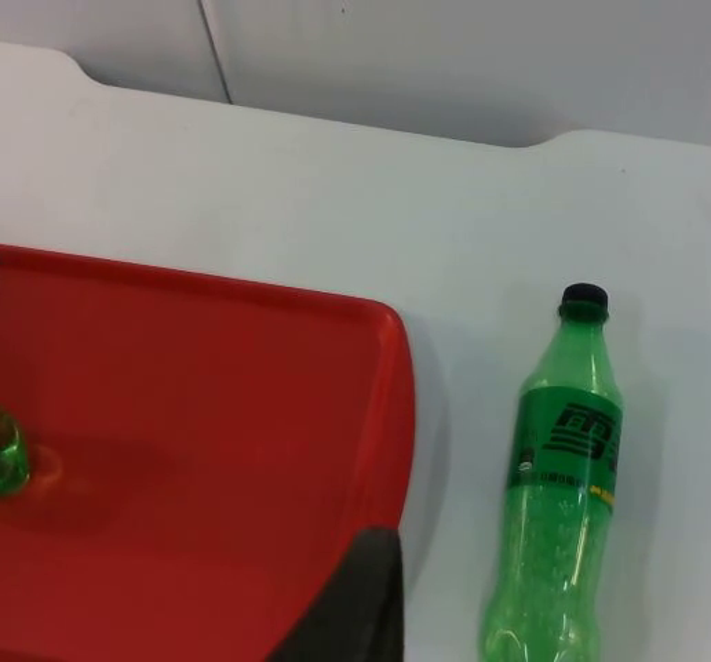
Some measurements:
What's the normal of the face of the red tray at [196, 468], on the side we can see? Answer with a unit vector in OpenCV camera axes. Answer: [-0.09, -0.50, -0.86]
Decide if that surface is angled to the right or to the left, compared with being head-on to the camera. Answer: To the left
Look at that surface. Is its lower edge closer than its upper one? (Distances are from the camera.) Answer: Yes
